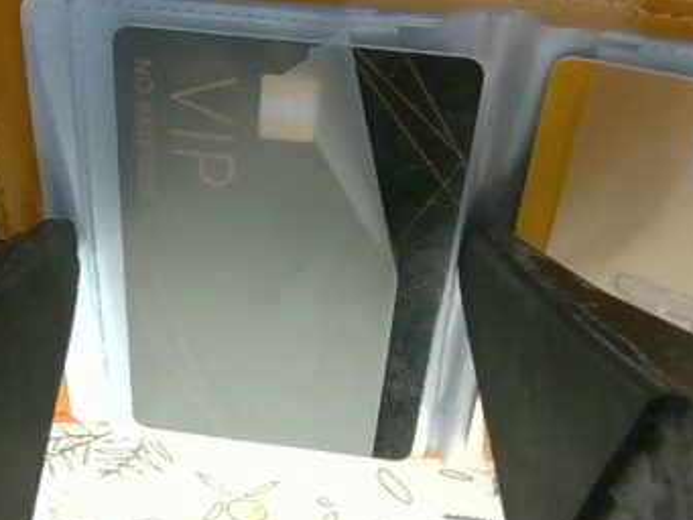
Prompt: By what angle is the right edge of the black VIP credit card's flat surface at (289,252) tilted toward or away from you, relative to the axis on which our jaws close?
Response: 7 degrees toward

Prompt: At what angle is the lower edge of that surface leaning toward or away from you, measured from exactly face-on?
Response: 36 degrees away

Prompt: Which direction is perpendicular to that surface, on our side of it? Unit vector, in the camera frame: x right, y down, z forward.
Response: x=-0.06, y=0.59, z=-0.80

